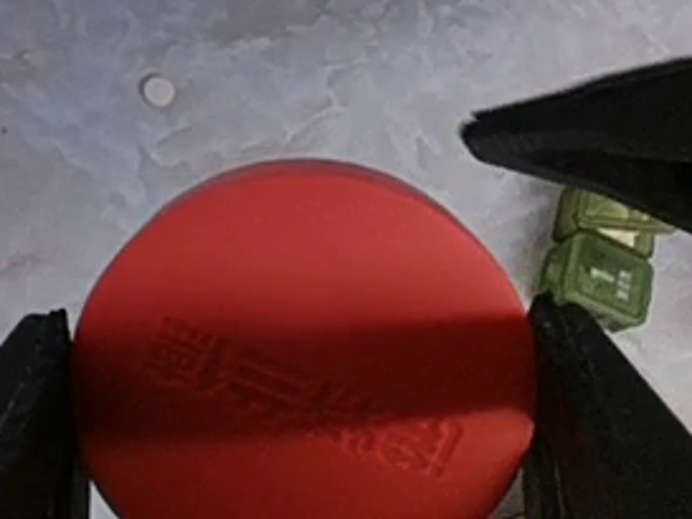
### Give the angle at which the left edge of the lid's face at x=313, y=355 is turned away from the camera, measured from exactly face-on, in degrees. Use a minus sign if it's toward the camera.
-1

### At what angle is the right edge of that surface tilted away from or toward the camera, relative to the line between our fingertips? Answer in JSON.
{"direction": "away", "degrees": 1}

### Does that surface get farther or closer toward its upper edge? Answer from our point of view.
Closer.

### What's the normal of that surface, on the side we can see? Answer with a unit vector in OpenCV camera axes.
x=0.06, y=0.13, z=-0.99

